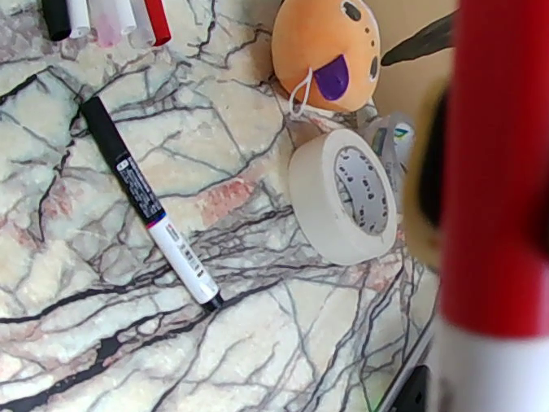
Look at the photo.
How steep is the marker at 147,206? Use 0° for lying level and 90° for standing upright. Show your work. Ends: upper 87,99; lower 217,308
Axis, lower to upper (right, down, forward): x=-0.54, y=-0.82, z=-0.19
Up: x=0.73, y=-0.30, z=-0.61
Result: 2 degrees
